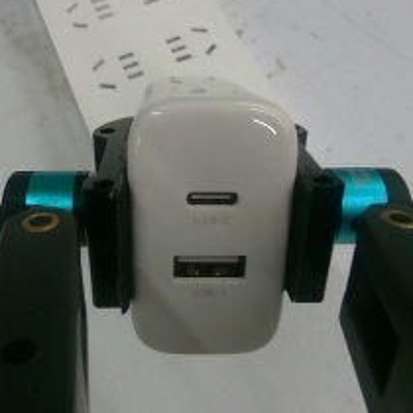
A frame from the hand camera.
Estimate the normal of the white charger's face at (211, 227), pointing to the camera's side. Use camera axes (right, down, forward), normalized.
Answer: (0.08, 0.33, -0.94)
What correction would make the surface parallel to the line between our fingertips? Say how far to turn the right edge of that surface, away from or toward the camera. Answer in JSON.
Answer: {"turn": "away", "degrees": 2}
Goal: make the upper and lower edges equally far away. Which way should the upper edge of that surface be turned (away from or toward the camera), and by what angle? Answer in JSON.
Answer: {"turn": "away", "degrees": 22}
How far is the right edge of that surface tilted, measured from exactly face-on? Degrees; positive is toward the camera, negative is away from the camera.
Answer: -5
